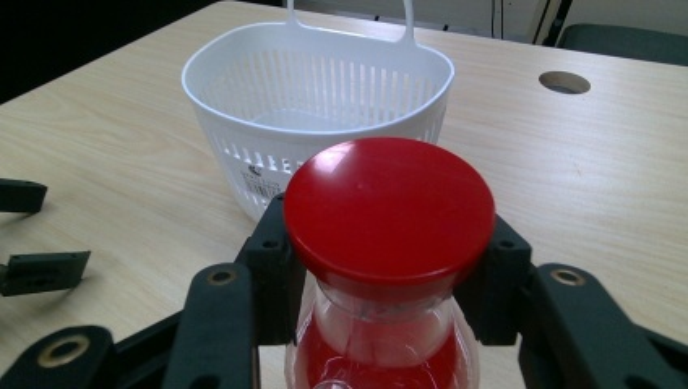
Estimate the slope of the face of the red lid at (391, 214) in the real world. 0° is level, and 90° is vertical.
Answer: 5°
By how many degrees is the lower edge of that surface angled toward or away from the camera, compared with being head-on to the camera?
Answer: toward by 45°
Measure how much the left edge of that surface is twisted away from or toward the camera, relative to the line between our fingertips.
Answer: away by 1°
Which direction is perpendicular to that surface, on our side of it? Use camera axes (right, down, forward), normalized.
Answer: (0.00, -0.75, -0.67)
